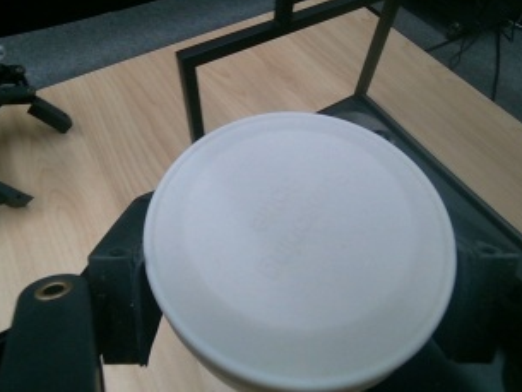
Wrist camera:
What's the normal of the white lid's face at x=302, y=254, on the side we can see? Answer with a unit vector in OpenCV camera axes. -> (0.02, -0.52, -0.85)
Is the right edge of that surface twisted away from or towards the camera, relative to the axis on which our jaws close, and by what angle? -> 1 degree towards
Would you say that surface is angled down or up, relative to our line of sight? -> up
